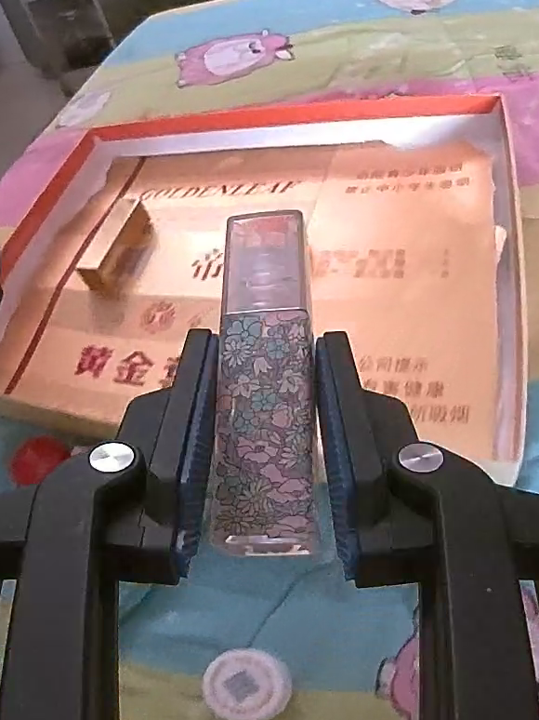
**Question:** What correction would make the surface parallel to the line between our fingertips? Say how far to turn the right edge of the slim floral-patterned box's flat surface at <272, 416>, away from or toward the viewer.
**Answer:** Turn it away from the viewer by 5 degrees

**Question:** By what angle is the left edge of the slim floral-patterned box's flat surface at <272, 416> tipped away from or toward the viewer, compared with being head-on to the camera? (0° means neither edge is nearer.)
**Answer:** Away from the viewer by 5 degrees

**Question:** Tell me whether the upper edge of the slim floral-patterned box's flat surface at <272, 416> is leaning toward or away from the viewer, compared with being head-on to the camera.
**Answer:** Away from the viewer

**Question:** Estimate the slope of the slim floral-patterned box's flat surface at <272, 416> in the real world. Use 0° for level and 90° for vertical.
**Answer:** 16 degrees

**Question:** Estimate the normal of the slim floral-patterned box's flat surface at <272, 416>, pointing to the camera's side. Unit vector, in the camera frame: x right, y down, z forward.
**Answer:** x=-0.10, y=-0.34, z=-0.94

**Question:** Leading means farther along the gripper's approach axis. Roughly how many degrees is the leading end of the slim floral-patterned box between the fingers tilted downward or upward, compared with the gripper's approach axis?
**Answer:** Upward by 37 degrees

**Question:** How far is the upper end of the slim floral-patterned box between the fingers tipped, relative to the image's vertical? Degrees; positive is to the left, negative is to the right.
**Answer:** 1

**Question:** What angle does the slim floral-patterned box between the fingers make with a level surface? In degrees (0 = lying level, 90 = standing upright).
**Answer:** 12 degrees

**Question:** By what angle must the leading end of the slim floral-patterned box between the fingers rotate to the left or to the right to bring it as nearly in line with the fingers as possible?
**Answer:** Turn it to the right by 1 degree

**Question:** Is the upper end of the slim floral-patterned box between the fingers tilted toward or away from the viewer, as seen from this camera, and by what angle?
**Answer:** Away from the viewer by 22 degrees

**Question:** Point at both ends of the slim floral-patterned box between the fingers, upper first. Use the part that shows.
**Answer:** <262, 210> and <267, 556>

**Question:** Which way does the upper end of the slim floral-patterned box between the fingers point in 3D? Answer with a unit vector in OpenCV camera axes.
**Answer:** x=-0.02, y=-0.92, z=0.38

